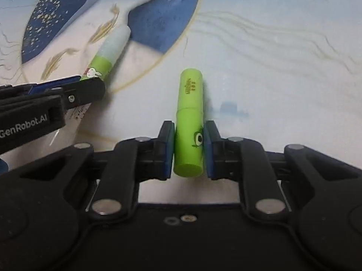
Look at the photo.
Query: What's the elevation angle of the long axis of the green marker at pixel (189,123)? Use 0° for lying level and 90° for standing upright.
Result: 23°
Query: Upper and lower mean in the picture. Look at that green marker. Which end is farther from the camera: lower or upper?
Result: the upper end
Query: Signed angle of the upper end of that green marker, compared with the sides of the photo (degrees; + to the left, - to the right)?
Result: -2
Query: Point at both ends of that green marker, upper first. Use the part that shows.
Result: (191,68) and (187,177)
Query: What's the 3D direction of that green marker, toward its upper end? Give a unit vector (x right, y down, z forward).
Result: (0.05, -0.78, 0.62)
